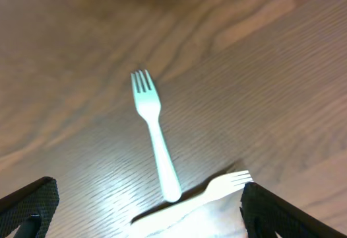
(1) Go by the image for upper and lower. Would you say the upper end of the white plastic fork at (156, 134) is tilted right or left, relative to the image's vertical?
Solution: Left.
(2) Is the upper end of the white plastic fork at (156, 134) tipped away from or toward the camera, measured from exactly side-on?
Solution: Toward.
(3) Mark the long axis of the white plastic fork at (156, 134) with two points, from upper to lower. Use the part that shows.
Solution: (138, 70) and (174, 201)
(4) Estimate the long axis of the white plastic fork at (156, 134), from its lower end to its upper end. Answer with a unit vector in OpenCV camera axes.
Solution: x=-0.23, y=-0.94, z=-0.25
